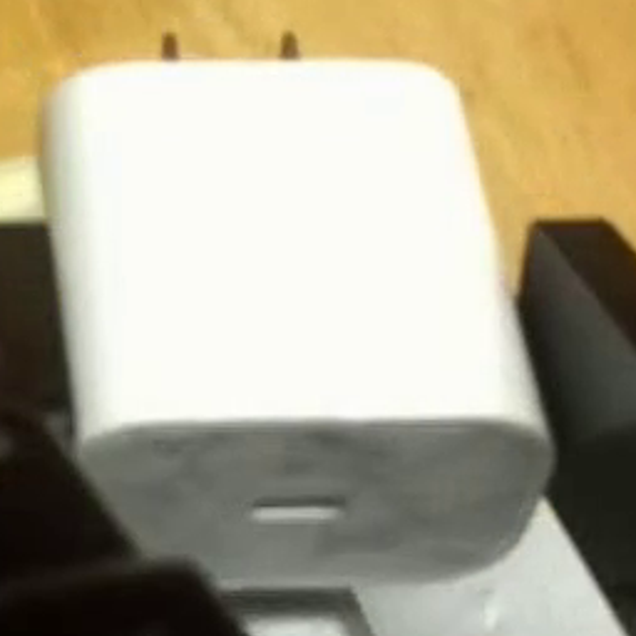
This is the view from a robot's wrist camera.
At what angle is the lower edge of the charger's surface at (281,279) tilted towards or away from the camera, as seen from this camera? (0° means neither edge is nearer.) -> 40° towards
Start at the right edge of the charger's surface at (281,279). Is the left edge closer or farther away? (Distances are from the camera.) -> Closer
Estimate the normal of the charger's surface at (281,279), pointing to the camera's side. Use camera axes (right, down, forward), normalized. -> x=0.19, y=-0.61, z=-0.77
